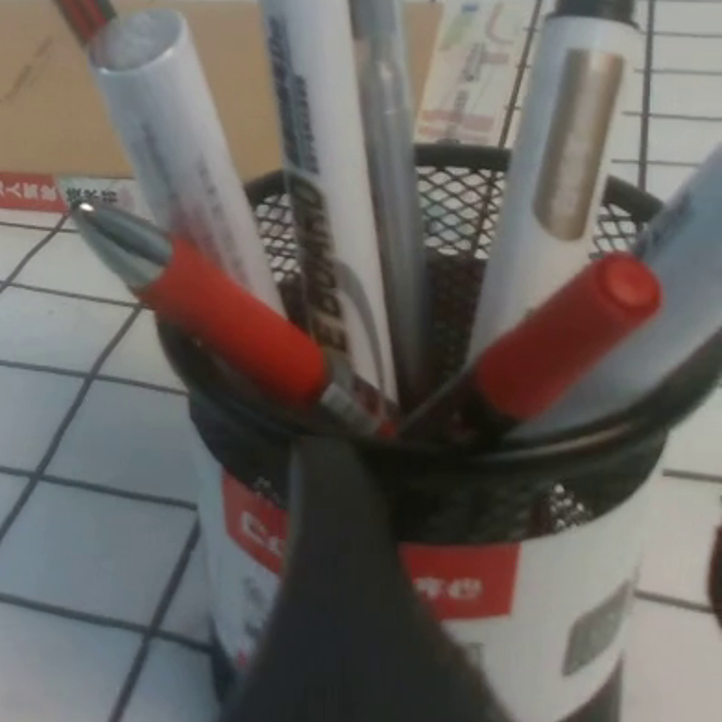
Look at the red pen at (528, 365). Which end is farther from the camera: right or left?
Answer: the left end
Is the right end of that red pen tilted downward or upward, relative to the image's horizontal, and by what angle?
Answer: upward by 36 degrees
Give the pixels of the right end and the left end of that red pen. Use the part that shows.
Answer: (653, 273) and (411, 450)
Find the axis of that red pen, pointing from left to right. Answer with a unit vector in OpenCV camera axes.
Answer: x=0.40, y=-0.40, z=-0.83
